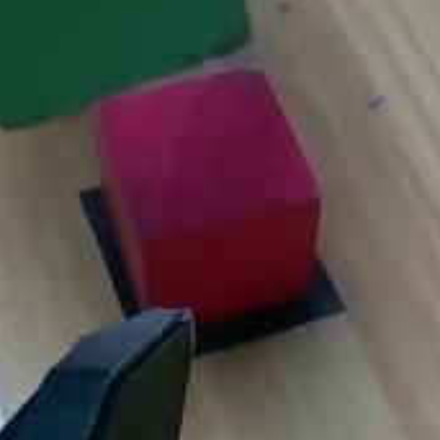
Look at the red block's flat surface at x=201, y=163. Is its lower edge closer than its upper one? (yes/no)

Yes

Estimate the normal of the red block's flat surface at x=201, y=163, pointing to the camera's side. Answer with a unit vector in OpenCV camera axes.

[-0.01, -0.58, -0.81]

